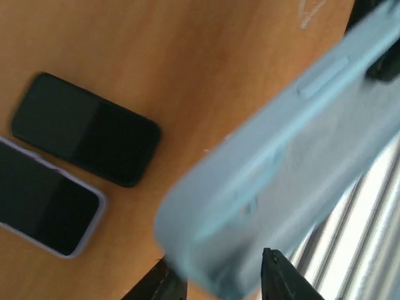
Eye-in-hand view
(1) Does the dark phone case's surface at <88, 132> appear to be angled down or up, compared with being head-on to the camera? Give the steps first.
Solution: Normal (right, down, forward): x=-0.05, y=-0.16, z=-0.99
Result: up
